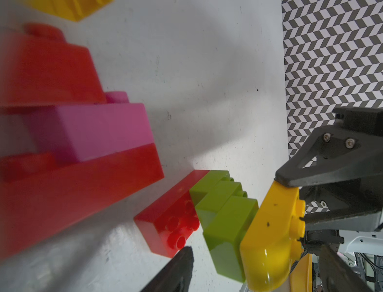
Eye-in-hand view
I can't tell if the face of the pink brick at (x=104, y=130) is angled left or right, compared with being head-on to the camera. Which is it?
Right.
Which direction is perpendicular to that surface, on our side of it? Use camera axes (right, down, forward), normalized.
[0.75, 0.01, -0.67]
